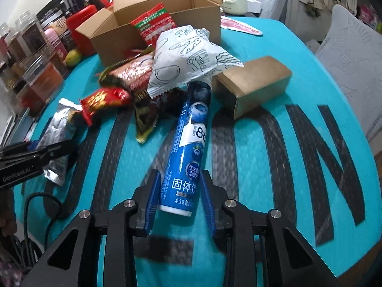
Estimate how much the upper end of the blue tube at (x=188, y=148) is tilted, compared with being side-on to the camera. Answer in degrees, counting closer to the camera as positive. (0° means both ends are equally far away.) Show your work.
Ends: upper (x=201, y=81); lower (x=174, y=214)
Axis, lower to upper (right, down, forward): (0.18, -0.90, 0.39)
Result: -26
